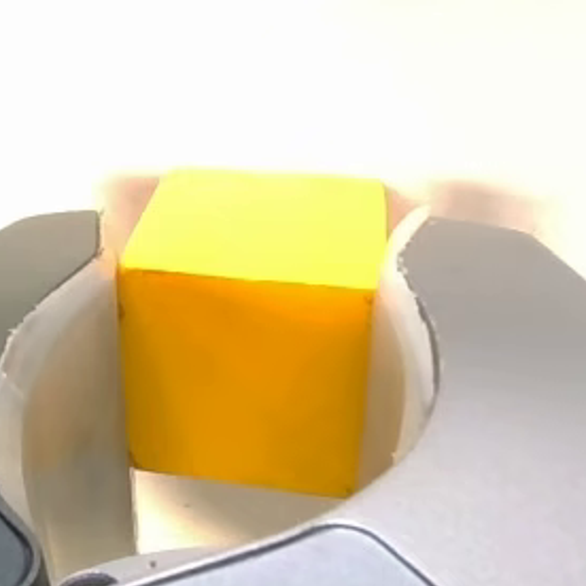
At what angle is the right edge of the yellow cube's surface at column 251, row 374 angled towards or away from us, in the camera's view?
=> 7° towards
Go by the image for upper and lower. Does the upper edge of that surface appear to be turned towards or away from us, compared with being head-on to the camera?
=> towards
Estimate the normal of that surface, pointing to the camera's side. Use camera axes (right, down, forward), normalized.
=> x=-0.06, y=0.40, z=-0.91
